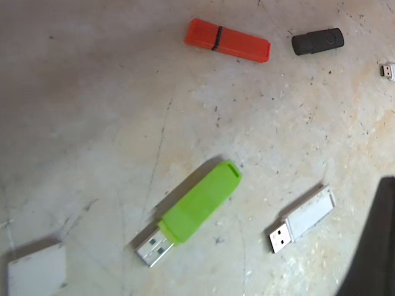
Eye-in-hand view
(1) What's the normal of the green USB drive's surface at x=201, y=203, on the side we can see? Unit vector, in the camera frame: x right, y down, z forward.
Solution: (0.34, -0.11, -0.94)
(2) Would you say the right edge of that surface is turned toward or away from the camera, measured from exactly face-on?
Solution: away
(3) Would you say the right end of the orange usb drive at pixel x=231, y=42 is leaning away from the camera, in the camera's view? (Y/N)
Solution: Y
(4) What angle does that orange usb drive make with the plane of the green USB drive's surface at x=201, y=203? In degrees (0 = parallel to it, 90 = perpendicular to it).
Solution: 3°
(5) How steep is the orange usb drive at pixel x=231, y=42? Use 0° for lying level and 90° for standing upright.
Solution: 2°
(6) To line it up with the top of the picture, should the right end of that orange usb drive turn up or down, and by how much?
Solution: turn it up by 16°
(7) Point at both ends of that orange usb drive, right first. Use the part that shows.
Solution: x=270, y=53 and x=187, y=30
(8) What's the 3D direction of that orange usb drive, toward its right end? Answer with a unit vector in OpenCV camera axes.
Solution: (0.95, 0.17, 0.26)
